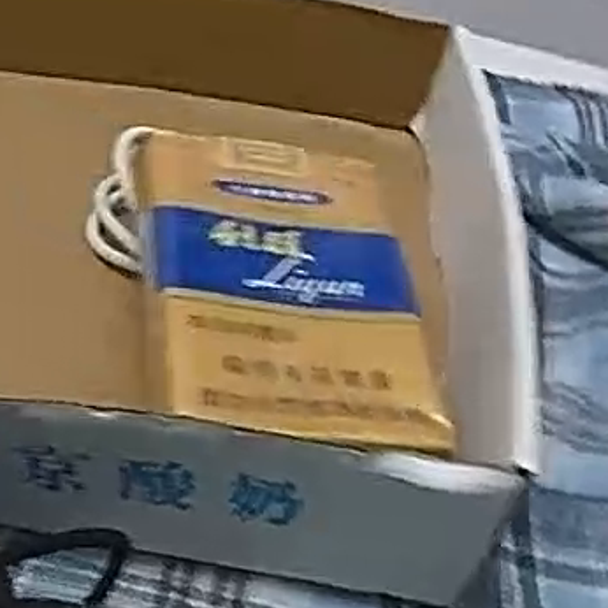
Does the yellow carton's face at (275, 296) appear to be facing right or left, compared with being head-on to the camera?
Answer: Right.
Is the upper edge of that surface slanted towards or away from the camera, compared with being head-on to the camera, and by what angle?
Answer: Away by 48 degrees.
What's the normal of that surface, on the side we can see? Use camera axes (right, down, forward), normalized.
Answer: [0.26, -0.71, -0.65]
